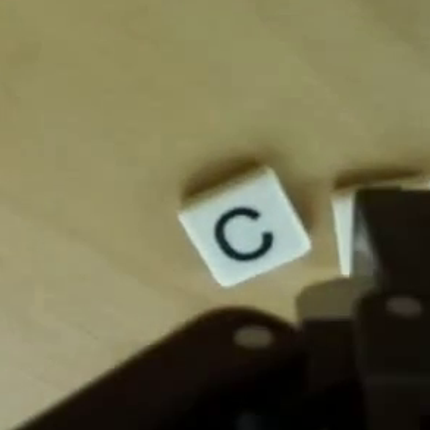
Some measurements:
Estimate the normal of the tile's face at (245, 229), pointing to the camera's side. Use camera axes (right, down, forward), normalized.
[0.04, 0.49, -0.87]
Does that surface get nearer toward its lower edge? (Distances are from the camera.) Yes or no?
no
